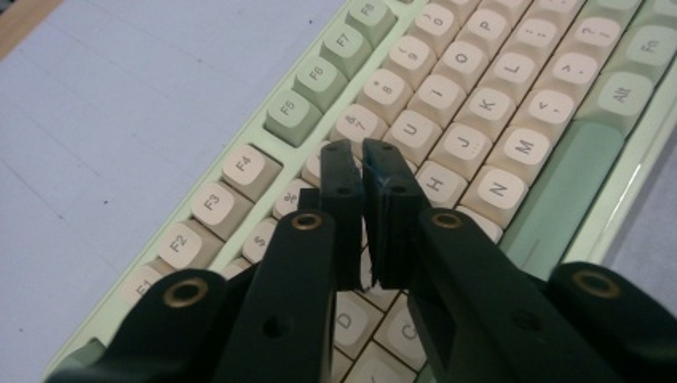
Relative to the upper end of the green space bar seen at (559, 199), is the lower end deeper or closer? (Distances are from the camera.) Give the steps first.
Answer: Ends: lower (518, 267); upper (604, 124)
Axis, upper to lower (right, down, forward): x=-0.60, y=0.78, z=-0.18
Result: Closer.
